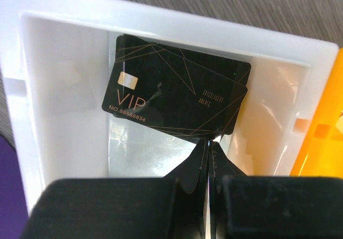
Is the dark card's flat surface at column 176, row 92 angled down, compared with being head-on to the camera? yes
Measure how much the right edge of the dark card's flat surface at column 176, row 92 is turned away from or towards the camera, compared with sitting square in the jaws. away by 2°
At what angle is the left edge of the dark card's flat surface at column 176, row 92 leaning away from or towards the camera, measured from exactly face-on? away by 7°
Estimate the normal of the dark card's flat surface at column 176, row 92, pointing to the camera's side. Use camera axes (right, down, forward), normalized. (-0.13, 0.32, -0.94)
